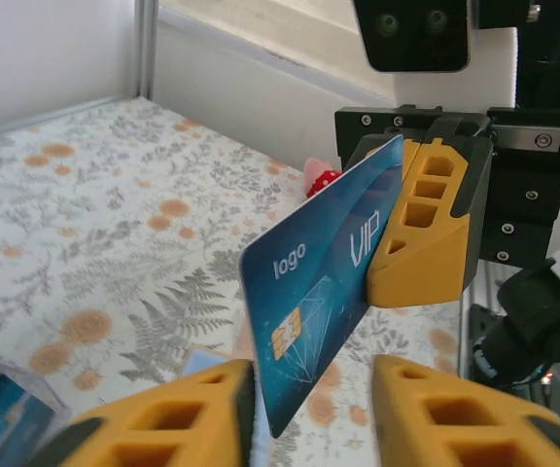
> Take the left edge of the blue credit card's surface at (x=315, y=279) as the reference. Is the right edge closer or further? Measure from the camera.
further
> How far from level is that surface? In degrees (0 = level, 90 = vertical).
67 deg
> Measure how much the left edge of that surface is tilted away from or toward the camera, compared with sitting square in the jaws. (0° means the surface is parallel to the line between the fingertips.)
57 deg toward
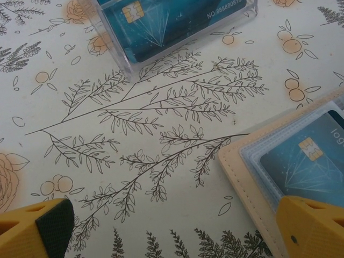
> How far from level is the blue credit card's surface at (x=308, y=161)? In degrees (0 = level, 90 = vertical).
2 deg
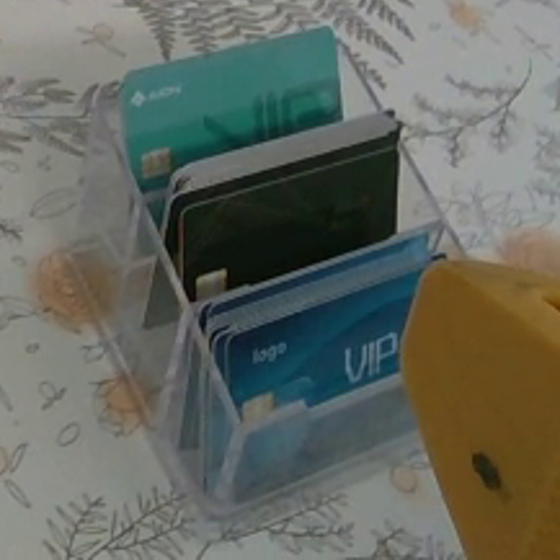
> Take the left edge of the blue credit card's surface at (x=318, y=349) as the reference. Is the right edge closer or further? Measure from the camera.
further
